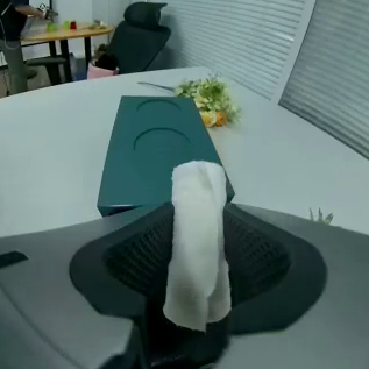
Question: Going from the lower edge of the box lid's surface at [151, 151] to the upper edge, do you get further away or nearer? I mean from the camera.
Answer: further away

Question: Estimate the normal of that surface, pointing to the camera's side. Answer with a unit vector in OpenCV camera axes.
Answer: (0.10, -0.58, -0.81)

